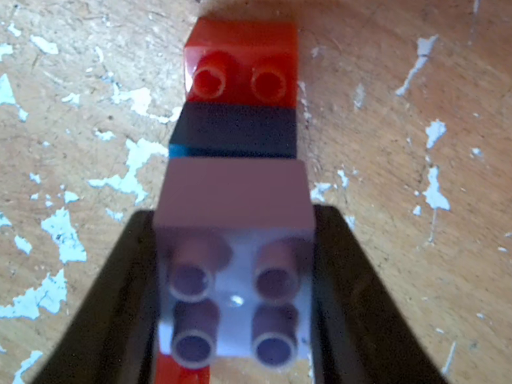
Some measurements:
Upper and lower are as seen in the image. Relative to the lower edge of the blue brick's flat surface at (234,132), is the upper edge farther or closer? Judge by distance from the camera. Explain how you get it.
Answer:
Normal (right, down, forward): [0.04, -0.73, -0.69]
Result: Farther
